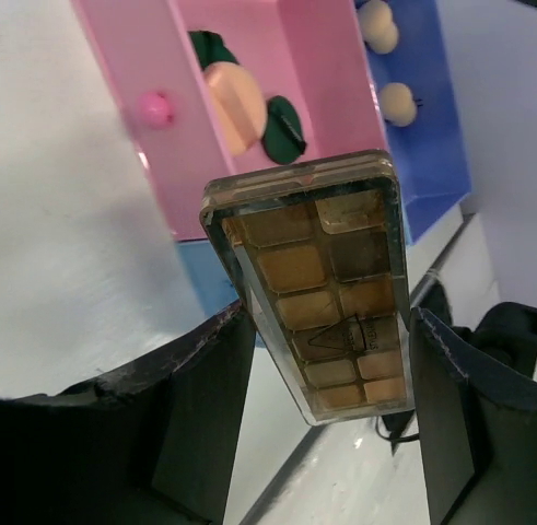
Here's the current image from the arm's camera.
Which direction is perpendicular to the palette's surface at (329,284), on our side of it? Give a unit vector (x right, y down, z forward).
x=-0.09, y=0.68, z=-0.73
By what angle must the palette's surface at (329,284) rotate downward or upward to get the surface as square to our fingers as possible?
turn it downward by 7 deg
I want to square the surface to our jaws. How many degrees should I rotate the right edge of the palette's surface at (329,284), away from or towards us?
turn it towards us by 3 deg
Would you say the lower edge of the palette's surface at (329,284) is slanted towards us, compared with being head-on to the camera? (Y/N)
N
